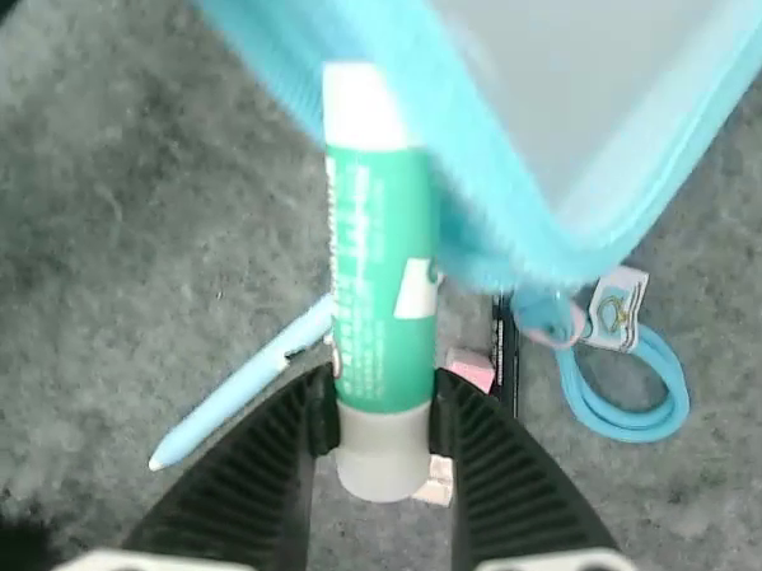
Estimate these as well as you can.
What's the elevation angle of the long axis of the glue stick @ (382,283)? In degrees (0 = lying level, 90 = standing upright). 9°
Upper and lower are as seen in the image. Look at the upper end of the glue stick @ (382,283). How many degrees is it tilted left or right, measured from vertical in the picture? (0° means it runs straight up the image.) left by 2°
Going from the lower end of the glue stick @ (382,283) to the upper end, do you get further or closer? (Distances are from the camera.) closer
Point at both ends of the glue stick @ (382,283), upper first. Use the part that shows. (373,62) and (391,501)
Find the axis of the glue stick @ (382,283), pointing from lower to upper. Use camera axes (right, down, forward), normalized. x=-0.04, y=-0.90, z=-0.43
